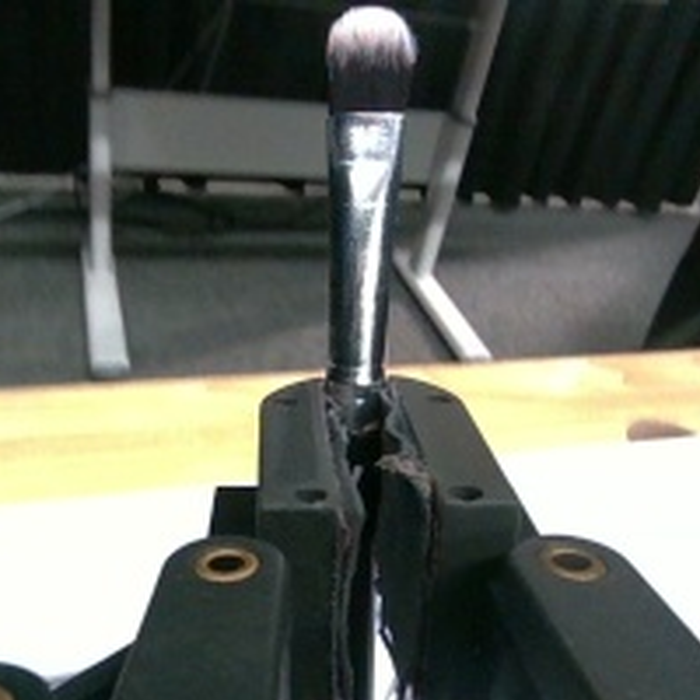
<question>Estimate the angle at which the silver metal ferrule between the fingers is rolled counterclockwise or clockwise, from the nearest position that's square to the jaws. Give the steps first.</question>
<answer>Ends: upper <366, 113>; lower <358, 428>
Axis, lower to upper (right, down, forward): x=0.02, y=-1.00, z=-0.04
Fingers: x=-0.08, y=-0.21, z=0.97
Result: 1° clockwise</answer>
